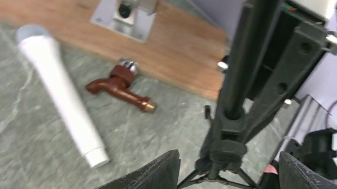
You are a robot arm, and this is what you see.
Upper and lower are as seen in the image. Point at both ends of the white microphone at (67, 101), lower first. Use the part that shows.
(99, 166) and (29, 24)
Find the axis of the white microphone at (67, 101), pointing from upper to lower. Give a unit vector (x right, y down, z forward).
x=0.43, y=0.83, z=-0.34
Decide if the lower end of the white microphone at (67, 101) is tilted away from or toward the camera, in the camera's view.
toward
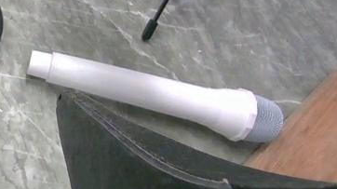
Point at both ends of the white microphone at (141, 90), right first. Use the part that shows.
(282, 127) and (29, 60)
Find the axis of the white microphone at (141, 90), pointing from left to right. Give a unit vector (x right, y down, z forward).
x=0.92, y=0.25, z=0.32
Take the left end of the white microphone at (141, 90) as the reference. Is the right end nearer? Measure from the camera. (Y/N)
N
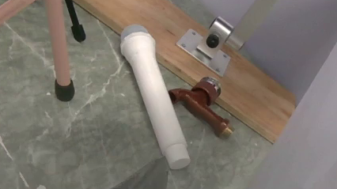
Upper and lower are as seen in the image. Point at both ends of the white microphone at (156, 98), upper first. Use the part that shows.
(131, 24) and (180, 168)
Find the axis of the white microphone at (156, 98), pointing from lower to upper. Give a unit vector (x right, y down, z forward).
x=-0.27, y=-0.76, z=0.60
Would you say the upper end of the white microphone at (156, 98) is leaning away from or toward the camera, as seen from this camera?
away
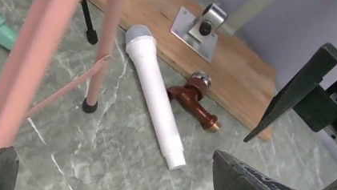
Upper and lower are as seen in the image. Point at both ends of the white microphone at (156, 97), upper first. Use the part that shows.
(134, 26) and (178, 168)
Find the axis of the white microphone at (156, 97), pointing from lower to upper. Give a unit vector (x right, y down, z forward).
x=-0.29, y=-0.89, z=0.34
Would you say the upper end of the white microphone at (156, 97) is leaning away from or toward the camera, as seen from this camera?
away
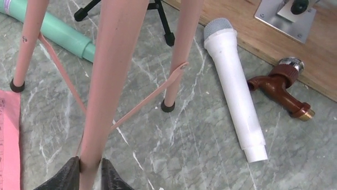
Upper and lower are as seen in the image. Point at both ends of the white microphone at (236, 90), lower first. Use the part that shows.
(258, 161) and (214, 19)
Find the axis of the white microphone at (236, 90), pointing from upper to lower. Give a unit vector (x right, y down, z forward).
x=0.23, y=0.91, z=-0.34
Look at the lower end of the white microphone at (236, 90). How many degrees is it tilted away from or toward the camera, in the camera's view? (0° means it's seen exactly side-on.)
toward by 18°
